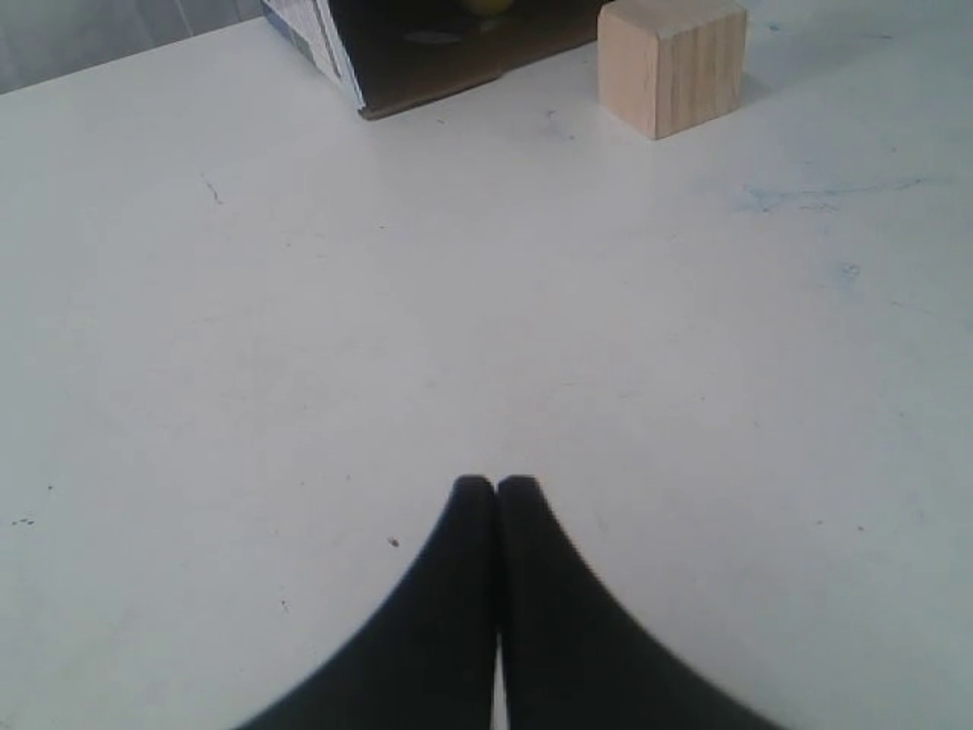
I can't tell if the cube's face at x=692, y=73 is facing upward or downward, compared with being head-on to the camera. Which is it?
down
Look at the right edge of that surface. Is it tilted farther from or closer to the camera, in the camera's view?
farther
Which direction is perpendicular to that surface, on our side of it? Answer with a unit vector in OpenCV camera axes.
x=0.41, y=0.62, z=-0.66
